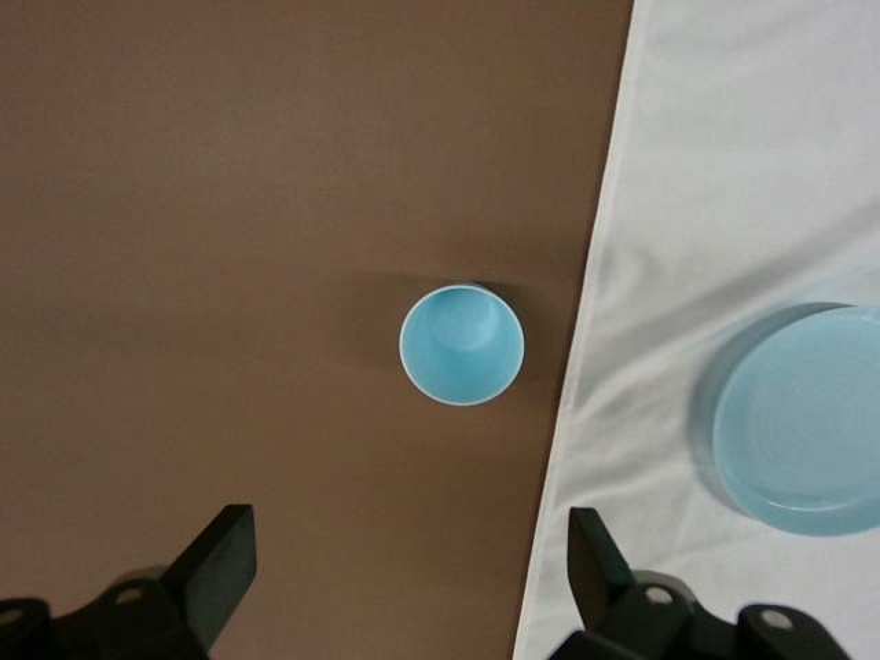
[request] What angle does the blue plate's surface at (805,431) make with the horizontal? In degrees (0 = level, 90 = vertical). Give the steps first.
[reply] Normal (right, down, forward): [-0.04, 0.23, -0.97]
Up: [-0.06, 0.23, -0.97]
Result: 1 degree
